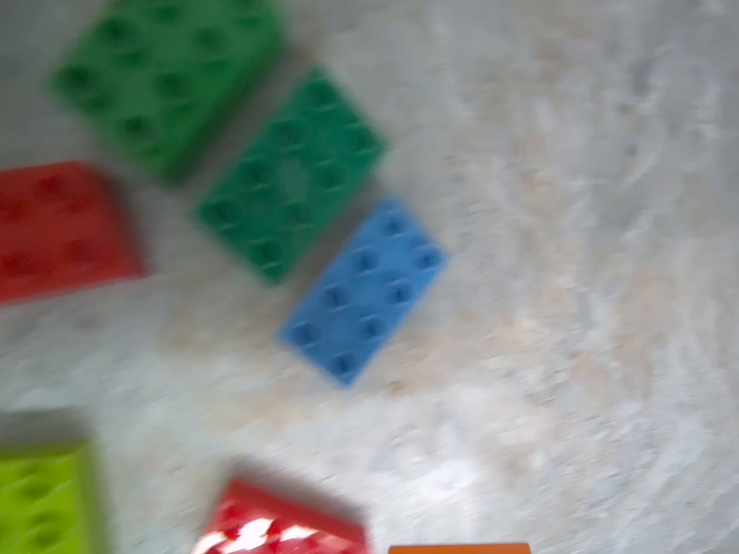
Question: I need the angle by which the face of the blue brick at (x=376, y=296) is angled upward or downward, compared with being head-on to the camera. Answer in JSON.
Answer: {"direction": "up", "degrees": 2}

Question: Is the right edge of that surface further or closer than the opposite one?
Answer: Further.

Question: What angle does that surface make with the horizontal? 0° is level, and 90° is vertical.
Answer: 6 degrees.

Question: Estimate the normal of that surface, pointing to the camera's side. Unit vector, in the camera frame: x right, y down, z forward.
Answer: (0.19, -0.07, -0.98)

